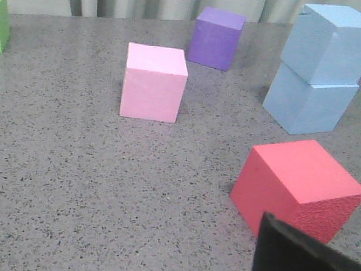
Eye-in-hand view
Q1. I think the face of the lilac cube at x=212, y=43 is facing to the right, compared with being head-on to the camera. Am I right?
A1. no

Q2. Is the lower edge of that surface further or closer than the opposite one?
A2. further

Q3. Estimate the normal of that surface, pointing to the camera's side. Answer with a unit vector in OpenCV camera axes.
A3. x=-0.27, y=0.52, z=-0.81

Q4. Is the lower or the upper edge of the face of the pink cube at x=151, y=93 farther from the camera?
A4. lower

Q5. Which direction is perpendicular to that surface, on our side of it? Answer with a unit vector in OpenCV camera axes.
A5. x=0.05, y=0.61, z=-0.79

